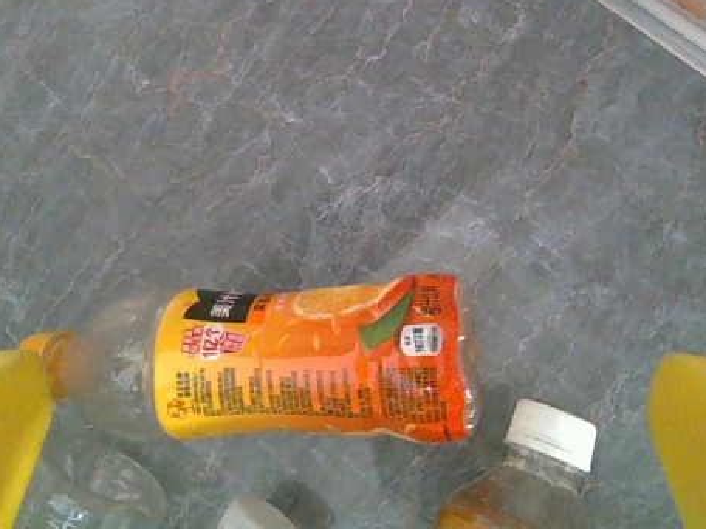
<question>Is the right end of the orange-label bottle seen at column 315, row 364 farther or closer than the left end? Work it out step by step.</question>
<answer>Ends: right column 473, row 359; left column 153, row 368
Axis, left to right (right, down, forward): (0.97, -0.07, -0.24)
Result: Closer</answer>
